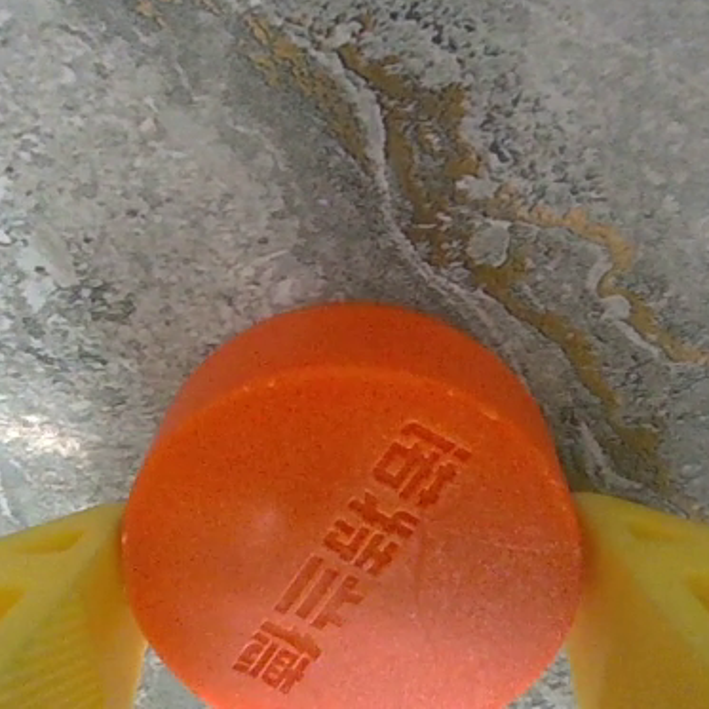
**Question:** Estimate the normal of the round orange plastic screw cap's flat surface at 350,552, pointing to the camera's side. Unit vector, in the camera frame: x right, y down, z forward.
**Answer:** [-0.03, 0.40, -0.91]

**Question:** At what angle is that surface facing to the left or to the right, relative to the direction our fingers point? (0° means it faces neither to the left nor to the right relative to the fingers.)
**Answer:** Left by 3 degrees

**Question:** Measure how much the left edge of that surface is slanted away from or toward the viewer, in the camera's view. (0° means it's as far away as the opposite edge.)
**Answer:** Away by 3 degrees

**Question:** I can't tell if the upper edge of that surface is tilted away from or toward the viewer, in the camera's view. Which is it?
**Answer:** Toward

